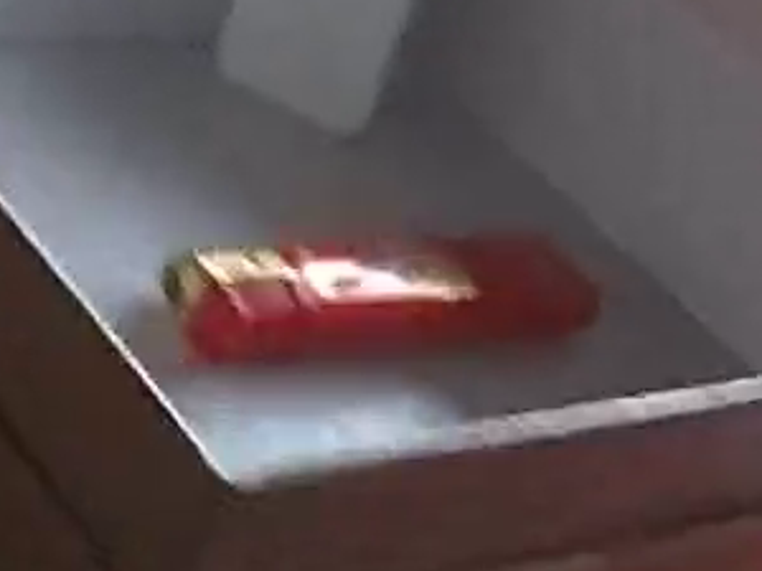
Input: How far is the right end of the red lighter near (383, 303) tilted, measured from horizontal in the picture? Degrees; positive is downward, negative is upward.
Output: -4
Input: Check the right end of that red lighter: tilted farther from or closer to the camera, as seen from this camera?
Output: farther
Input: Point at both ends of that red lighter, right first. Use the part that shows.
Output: (598, 290) and (168, 318)
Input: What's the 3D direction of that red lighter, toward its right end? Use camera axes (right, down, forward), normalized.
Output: [0.74, -0.05, 0.67]
